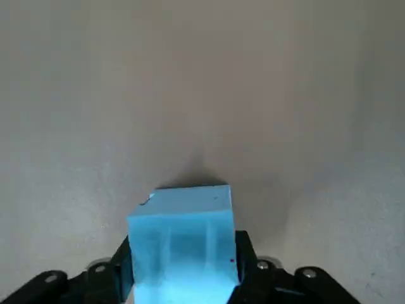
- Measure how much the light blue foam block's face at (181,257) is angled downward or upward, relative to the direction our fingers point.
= 5 deg up
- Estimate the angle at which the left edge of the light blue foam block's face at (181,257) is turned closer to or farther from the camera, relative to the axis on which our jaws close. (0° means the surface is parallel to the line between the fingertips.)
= 3 deg farther
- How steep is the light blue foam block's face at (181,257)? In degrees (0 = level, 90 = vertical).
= 3 deg
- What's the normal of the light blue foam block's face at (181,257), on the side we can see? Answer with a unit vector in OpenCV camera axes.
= x=-0.05, y=0.02, z=-1.00
